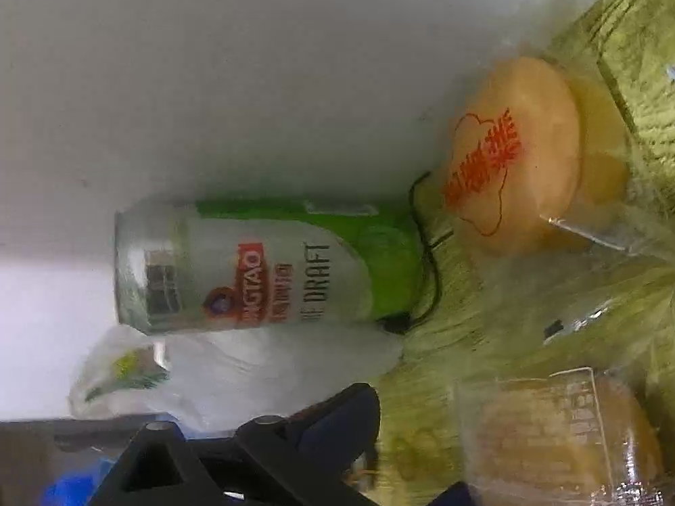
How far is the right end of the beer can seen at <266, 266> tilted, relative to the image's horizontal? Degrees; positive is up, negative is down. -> 2
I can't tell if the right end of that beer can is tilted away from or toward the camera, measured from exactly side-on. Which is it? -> Away.
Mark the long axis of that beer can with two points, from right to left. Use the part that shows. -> <422, 261> and <114, 271>
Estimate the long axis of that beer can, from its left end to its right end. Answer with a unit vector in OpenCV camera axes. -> (0.93, -0.01, 0.36)
